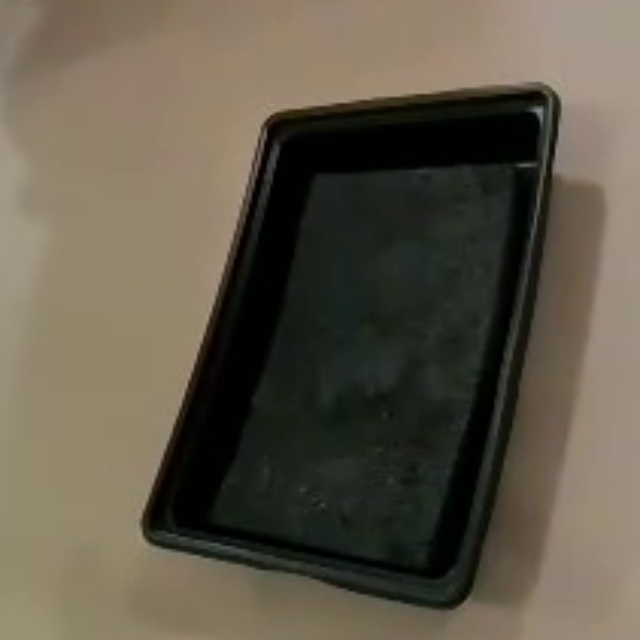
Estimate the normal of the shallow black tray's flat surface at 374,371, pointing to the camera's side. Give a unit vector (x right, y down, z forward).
(-0.47, -0.49, -0.73)
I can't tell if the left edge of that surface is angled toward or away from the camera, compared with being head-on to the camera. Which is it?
Away.
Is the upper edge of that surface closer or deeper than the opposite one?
Deeper.
